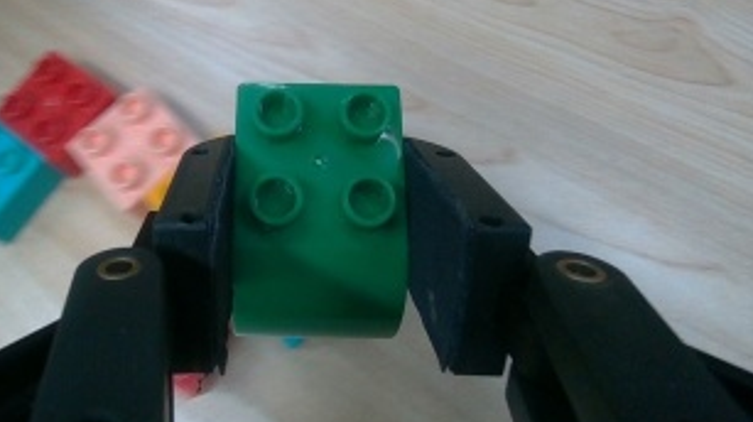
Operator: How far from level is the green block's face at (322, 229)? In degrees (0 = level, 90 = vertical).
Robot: 8 deg
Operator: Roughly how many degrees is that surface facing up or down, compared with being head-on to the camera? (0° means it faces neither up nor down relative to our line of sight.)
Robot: Up by 6 deg
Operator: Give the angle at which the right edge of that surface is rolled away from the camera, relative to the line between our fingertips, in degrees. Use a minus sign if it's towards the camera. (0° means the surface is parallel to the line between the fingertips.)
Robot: -2
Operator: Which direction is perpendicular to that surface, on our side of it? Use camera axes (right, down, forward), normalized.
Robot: [0.18, -0.15, -0.97]
